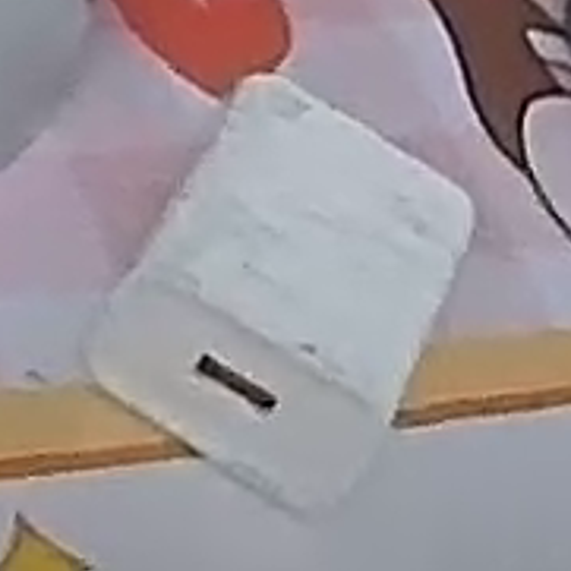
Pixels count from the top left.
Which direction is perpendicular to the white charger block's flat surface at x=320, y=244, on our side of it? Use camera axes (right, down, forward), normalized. [0.42, -0.60, -0.68]
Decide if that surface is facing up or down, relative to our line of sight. Up
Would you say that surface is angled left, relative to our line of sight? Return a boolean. False
